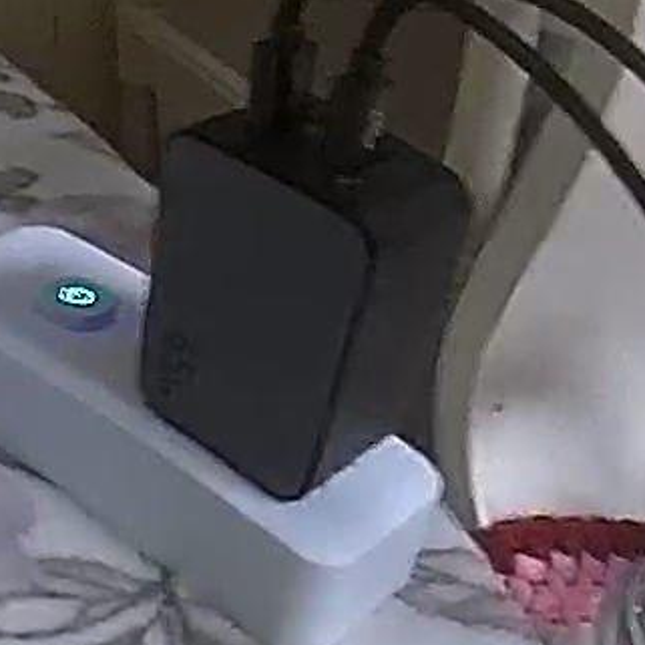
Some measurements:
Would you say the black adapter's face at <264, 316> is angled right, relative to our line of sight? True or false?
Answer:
false
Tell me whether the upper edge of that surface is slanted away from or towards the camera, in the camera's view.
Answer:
towards
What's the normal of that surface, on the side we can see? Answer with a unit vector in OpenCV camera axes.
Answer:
(-0.53, 0.38, -0.76)
